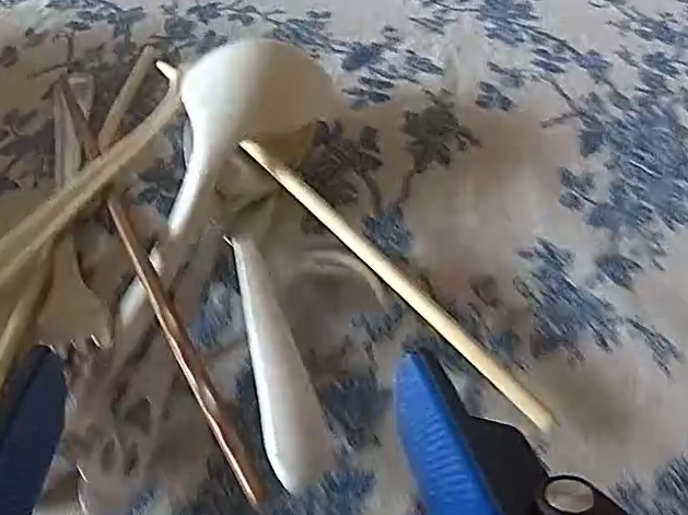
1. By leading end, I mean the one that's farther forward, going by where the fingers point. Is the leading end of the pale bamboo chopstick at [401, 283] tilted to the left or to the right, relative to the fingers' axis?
to the left
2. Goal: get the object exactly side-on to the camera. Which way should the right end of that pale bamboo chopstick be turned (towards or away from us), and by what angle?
turn it away from us by 19°
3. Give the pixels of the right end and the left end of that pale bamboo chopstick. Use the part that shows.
[553, 428] and [244, 140]
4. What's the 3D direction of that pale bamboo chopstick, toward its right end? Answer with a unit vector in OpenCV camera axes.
[0.67, 0.64, -0.37]
